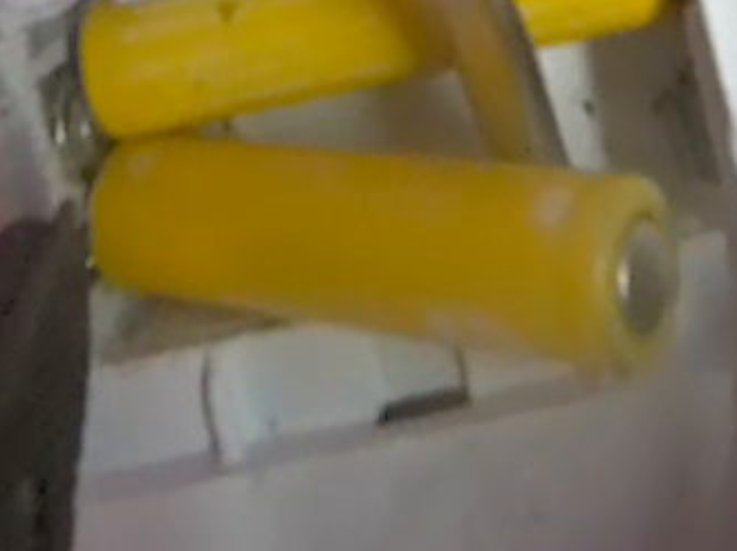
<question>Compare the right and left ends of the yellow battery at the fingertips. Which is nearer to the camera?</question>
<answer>right</answer>
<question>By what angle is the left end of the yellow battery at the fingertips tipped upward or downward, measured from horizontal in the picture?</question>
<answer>up by 8 degrees</answer>
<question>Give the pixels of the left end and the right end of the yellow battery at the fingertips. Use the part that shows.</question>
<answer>91,202 and 677,286</answer>
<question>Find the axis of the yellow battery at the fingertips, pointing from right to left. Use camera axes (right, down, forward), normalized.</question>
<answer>(-0.83, -0.12, 0.54)</answer>
